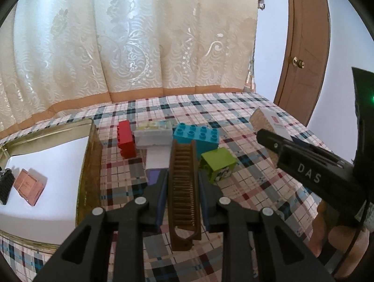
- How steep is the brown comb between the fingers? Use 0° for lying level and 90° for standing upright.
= 10 degrees
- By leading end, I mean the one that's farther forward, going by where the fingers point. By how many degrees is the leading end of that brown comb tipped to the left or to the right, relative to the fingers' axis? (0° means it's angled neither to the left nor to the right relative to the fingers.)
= 0 degrees
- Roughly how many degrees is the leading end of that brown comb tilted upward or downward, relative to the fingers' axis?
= 34 degrees up
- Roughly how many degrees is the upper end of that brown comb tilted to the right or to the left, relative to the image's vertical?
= 1 degree left
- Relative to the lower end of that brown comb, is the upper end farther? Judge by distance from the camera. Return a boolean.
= true
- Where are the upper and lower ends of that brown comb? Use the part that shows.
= <183, 139> and <184, 250>
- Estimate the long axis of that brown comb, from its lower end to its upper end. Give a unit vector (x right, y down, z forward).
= (-0.03, -0.77, 0.64)
